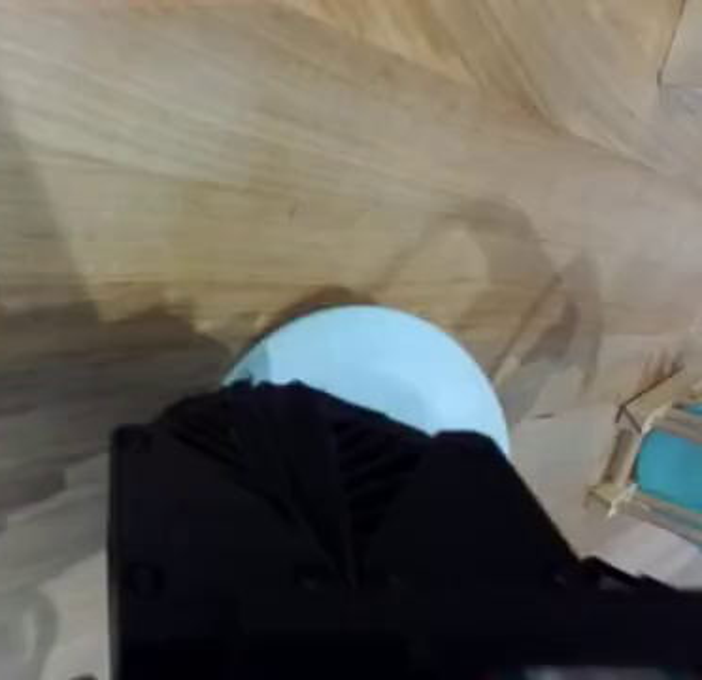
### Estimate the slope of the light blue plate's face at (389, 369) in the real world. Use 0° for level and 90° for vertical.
32 deg

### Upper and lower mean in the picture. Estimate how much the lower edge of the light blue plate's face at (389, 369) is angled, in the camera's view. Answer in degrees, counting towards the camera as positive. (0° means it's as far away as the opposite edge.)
-6

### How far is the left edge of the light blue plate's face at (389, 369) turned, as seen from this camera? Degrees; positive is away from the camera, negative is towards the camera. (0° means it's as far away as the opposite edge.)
-32

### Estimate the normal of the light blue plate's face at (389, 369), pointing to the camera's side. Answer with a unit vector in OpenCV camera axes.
[0.49, 0.06, -0.87]

